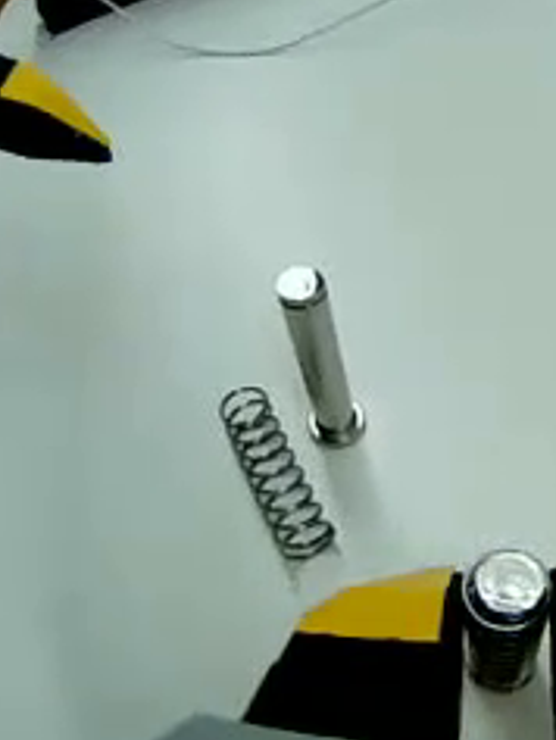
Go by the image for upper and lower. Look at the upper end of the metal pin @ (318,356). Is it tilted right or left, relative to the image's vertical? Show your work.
Ends: upper (296,266); lower (343,445)
Result: Left.
